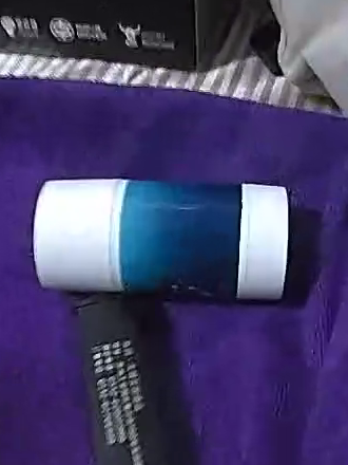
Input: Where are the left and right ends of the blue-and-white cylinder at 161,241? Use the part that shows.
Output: 32,236 and 290,250
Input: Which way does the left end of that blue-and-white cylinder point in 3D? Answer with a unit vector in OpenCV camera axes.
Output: [-0.99, -0.05, 0.09]
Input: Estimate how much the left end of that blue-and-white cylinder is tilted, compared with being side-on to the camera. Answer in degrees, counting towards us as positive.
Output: -6
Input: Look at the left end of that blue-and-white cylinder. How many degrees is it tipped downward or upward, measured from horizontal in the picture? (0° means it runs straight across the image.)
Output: up by 3 deg
